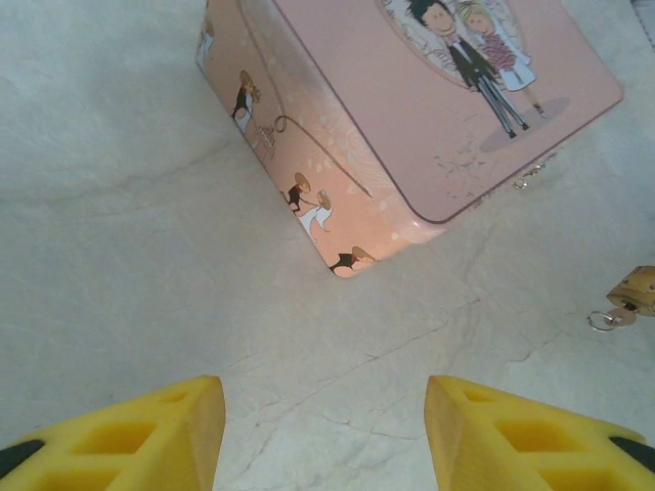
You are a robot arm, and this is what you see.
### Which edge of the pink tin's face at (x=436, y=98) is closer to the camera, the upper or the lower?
the lower edge

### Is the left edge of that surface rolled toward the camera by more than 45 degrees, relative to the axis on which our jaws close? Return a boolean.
false

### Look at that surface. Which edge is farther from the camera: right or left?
the right edge

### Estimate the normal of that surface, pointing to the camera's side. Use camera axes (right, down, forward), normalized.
[0.42, -0.32, -0.85]

